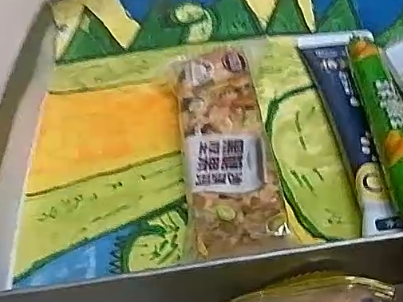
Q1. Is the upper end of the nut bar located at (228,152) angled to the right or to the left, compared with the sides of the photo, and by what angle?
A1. 11° left.

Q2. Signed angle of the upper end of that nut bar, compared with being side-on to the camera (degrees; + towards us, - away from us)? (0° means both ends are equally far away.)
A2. -49

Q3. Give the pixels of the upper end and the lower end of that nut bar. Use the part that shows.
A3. (208,51) and (248,253)

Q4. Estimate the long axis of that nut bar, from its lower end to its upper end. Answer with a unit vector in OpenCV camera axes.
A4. (-0.10, -0.66, 0.74)

